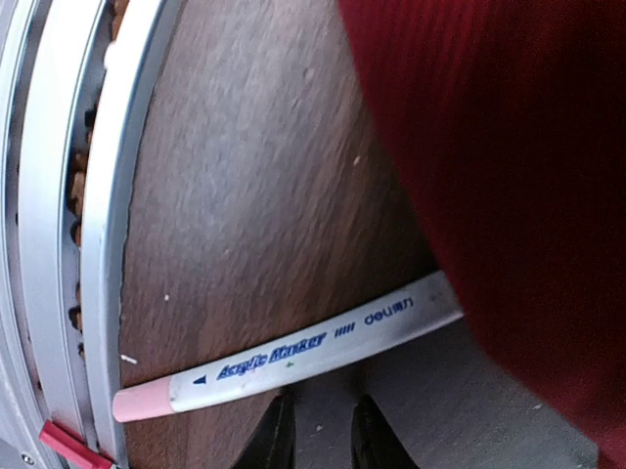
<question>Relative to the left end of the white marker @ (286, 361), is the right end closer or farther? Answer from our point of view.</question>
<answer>Closer</answer>
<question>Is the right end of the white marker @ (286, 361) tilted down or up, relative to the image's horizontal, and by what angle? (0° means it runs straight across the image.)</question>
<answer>Up by 19°</answer>
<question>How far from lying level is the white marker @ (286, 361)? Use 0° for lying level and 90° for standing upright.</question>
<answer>1°</answer>
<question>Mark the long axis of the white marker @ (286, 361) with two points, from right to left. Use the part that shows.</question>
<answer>(453, 291) and (111, 410)</answer>
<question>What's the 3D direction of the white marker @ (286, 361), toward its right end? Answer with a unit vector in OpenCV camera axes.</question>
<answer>x=0.90, y=-0.42, z=-0.15</answer>
